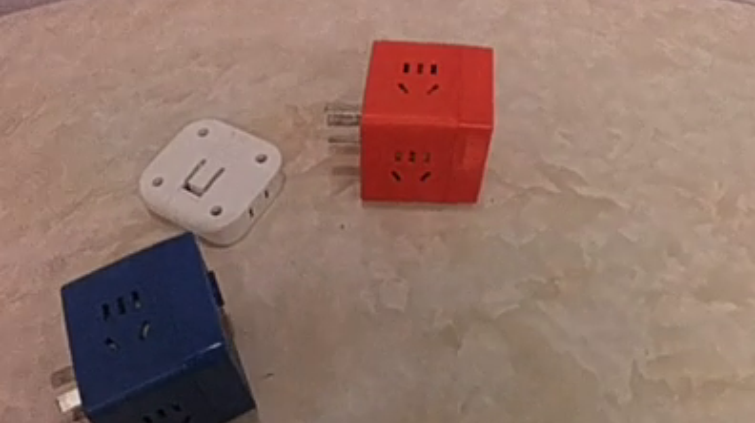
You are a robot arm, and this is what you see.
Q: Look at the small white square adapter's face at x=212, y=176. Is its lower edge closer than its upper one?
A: Yep
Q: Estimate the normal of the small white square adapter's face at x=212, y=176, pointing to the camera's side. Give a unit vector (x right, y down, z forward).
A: (-0.01, -0.58, -0.81)
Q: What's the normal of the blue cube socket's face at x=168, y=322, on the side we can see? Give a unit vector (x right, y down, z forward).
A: (-0.01, -0.58, -0.81)
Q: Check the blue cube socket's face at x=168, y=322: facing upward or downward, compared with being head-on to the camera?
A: Up
